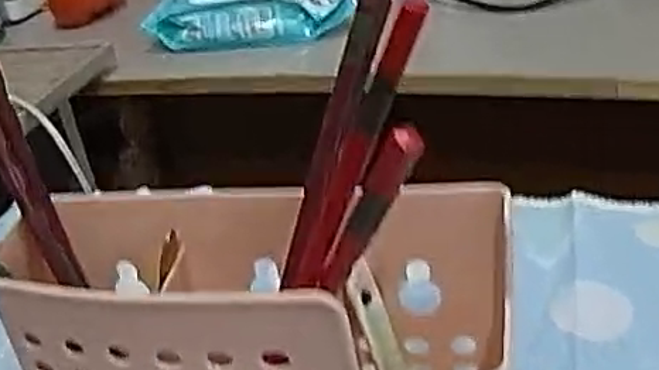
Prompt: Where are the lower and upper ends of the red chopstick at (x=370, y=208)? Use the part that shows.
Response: (x=327, y=290) and (x=413, y=126)

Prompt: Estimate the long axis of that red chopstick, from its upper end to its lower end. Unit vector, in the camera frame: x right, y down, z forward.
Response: x=-0.26, y=0.58, z=0.77

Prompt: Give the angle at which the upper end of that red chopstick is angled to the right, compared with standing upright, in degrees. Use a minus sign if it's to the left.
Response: 23

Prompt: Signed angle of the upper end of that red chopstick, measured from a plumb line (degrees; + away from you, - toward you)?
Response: -22

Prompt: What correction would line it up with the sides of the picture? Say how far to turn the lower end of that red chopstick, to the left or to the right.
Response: turn it 28° right

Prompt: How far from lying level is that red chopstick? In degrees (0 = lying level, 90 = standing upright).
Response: 59°

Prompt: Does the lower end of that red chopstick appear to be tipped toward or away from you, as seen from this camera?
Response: away

